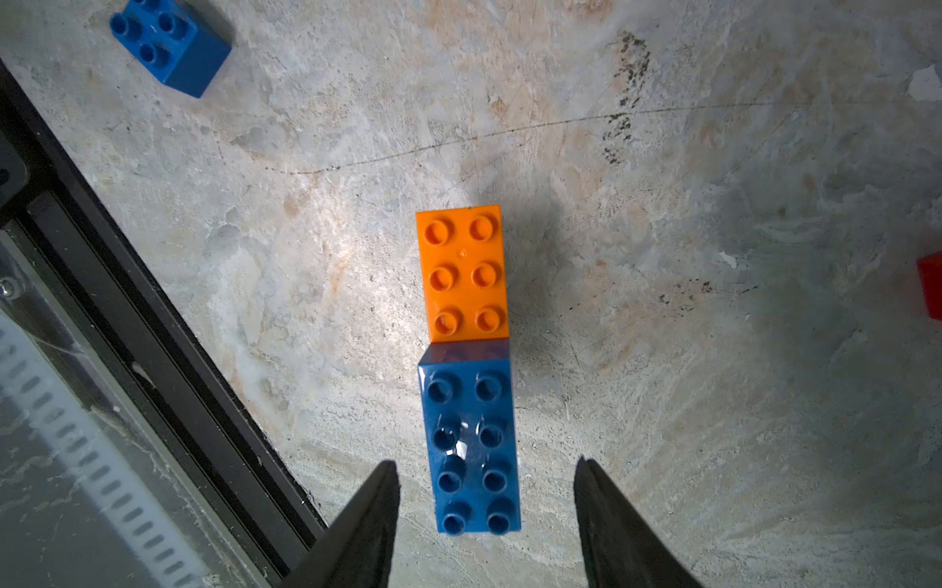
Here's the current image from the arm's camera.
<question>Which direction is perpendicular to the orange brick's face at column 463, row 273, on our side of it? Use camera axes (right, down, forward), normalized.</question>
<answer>(-0.06, 0.18, -0.98)</answer>
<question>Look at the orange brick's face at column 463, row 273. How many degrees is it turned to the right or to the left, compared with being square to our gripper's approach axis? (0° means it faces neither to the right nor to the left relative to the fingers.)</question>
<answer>to the left by 2°</answer>
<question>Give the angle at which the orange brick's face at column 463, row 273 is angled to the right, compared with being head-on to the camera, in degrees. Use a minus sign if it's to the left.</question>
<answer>-5</answer>
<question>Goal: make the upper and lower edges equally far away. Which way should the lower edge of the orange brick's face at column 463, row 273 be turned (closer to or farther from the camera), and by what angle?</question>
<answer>turn it closer to the camera by 7°</answer>
